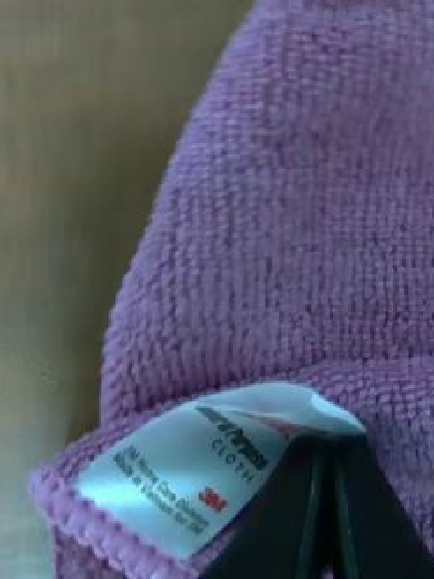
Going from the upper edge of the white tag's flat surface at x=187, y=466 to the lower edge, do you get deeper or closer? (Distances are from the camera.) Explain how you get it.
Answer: Normal (right, down, forward): (-0.12, 0.16, -0.98)
Result: deeper
